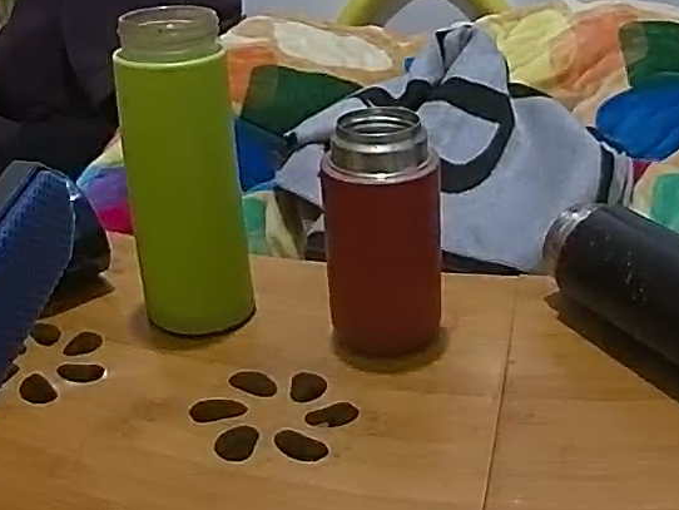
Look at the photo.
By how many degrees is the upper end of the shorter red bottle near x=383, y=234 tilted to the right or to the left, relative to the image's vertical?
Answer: left by 2°
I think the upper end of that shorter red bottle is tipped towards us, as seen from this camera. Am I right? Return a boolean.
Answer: true
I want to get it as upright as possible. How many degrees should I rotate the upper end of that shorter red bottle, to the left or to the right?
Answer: 0°
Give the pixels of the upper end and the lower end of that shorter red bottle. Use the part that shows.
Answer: x=379, y=106 and x=387, y=362
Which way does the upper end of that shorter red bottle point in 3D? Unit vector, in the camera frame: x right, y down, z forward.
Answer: (-0.04, -0.89, -0.45)
